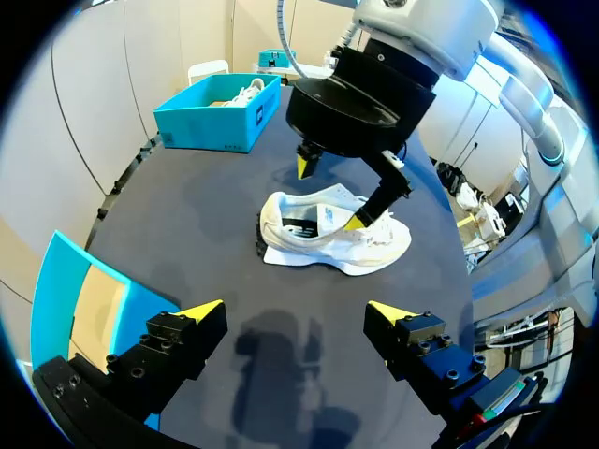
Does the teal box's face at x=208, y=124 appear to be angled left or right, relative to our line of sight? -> Left
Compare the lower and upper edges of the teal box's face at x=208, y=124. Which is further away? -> Lower
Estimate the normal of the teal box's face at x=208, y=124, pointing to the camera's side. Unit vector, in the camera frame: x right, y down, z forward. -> x=-0.14, y=0.83, z=-0.54
